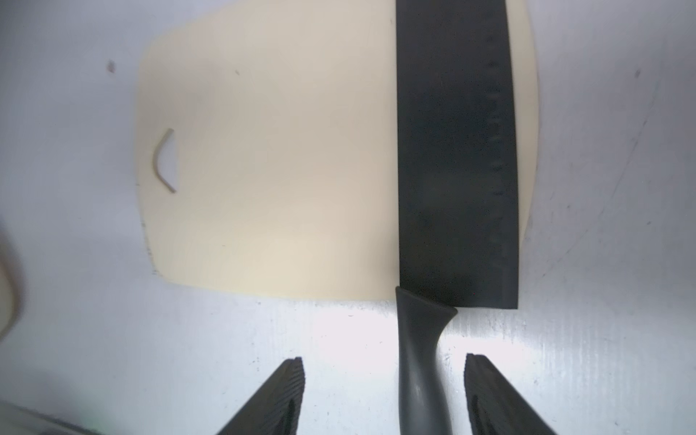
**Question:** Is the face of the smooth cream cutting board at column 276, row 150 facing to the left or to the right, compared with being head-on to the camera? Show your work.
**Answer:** Normal (right, down, forward): x=-0.29, y=0.05, z=-0.96
Result: to the left

